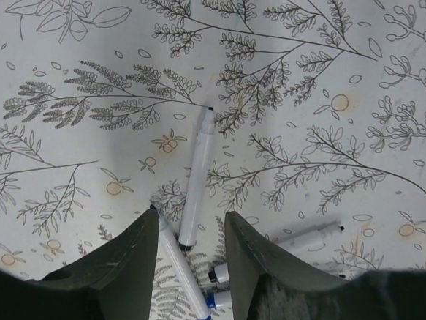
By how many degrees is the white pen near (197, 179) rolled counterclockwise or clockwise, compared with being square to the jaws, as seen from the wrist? clockwise by 12 deg
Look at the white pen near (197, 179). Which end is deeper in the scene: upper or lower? lower
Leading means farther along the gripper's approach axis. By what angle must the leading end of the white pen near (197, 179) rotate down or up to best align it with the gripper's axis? turn it down by 58 deg
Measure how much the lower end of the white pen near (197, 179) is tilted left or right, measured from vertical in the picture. left by 10 deg
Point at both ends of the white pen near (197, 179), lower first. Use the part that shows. (184, 251) and (210, 107)
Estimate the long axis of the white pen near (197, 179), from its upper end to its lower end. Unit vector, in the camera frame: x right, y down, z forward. (-0.18, 0.95, 0.25)
